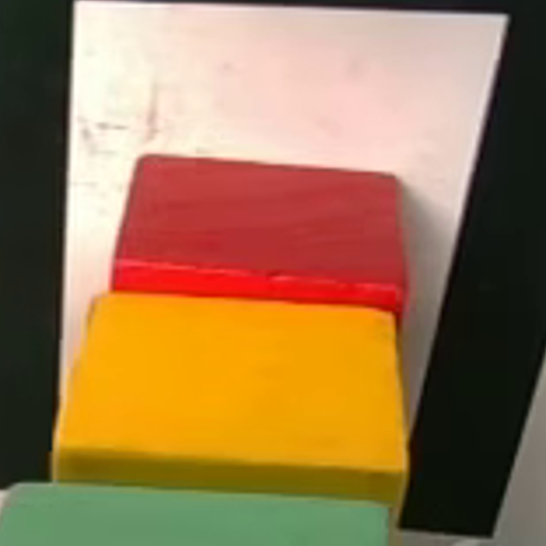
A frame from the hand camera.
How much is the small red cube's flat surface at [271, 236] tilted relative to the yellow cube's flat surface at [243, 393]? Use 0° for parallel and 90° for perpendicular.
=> 3°
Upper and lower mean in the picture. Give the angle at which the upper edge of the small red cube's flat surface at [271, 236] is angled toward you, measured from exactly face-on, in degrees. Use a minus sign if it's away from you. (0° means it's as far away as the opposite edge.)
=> -66
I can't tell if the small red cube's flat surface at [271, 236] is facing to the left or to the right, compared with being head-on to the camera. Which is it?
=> Right
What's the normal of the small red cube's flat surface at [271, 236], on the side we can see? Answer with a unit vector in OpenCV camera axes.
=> x=0.13, y=-0.90, z=-0.43
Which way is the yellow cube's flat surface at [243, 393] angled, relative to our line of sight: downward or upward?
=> Up
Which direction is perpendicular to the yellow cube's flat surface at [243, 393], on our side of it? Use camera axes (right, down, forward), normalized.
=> x=0.09, y=-0.91, z=-0.40
